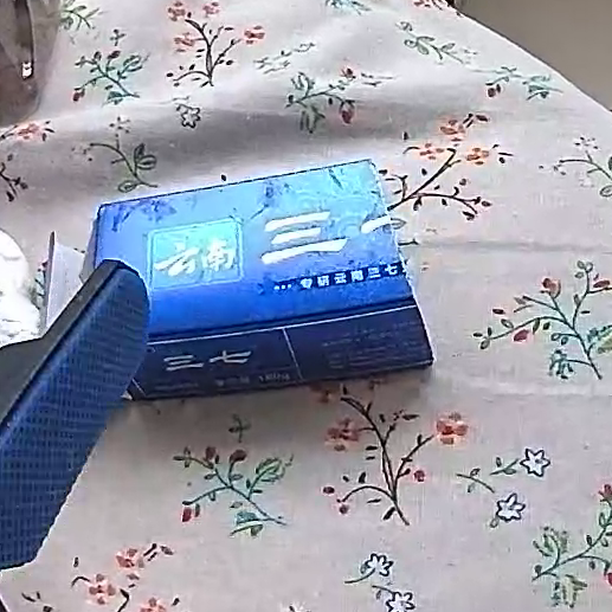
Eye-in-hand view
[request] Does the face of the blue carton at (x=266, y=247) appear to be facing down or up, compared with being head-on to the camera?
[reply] Up.
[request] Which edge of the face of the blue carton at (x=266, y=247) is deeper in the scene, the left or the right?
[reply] Left.
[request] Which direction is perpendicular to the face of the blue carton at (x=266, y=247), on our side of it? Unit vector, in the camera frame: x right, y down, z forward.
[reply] [-0.17, -0.43, -0.89]
